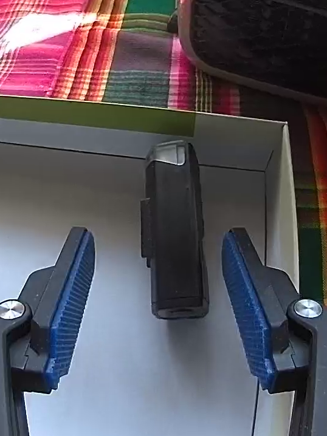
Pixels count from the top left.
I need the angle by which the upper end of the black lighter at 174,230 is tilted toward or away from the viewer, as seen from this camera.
away from the viewer by 22°
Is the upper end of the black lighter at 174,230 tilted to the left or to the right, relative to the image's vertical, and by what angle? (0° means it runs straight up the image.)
to the left by 4°
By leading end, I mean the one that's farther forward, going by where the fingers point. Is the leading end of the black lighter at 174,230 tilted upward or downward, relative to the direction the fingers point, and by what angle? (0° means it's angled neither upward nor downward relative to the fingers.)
upward by 41°
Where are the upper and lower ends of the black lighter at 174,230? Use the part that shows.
168,141 and 180,318
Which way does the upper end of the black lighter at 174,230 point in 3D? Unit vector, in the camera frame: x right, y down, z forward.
(-0.05, -0.92, 0.38)
